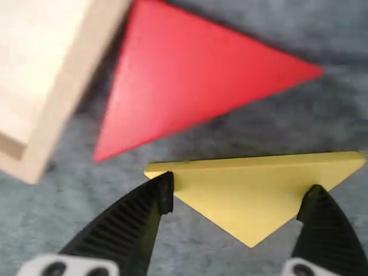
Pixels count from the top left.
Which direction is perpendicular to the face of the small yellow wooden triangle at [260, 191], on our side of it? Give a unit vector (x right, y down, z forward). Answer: x=-0.05, y=0.52, z=-0.85
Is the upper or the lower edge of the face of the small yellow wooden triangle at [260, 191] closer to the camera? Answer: upper
